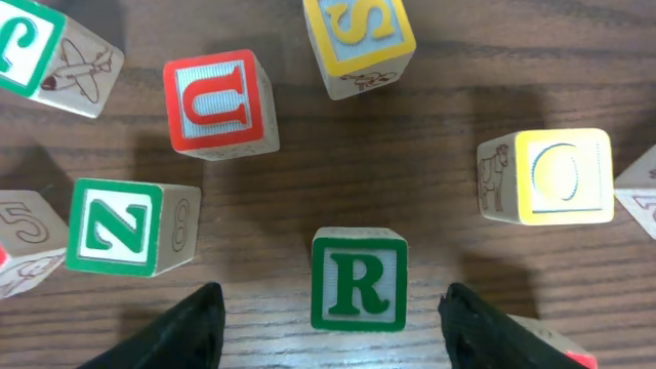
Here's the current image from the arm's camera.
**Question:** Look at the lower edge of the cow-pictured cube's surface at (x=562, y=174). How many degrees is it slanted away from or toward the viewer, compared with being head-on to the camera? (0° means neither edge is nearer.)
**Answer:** toward the viewer by 3°

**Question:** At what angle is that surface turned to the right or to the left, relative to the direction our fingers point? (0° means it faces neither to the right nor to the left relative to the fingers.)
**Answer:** to the left by 2°

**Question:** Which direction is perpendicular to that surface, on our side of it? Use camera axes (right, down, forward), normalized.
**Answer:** [-0.04, -0.02, -1.00]

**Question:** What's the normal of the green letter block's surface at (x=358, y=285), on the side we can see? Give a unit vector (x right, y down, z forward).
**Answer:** [-0.03, -0.03, -1.00]

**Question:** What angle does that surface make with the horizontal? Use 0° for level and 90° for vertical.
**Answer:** 1°

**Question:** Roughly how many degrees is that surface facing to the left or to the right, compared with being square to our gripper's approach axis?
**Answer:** to the left by 2°

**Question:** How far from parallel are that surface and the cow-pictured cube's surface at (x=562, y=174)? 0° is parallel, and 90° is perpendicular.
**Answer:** 0°

